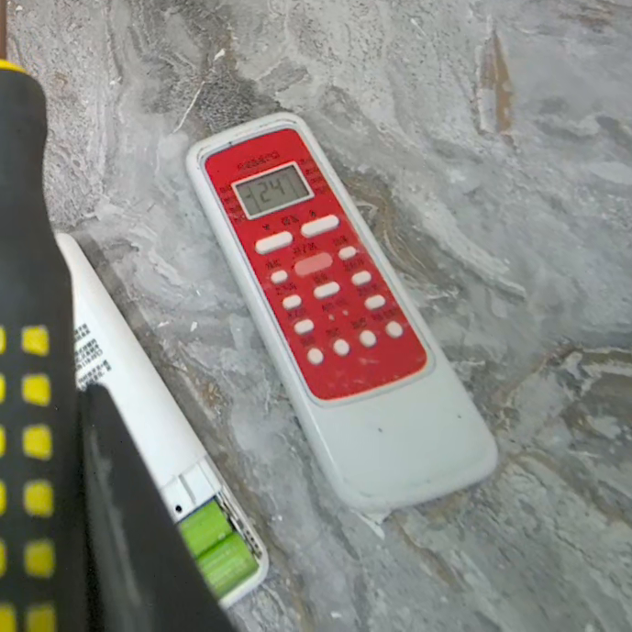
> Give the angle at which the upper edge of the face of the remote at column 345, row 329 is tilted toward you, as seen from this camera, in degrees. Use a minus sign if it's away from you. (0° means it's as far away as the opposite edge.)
-11
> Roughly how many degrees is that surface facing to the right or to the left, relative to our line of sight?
13° to the right
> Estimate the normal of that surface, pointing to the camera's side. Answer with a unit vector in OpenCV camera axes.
[0.19, -0.20, -0.96]
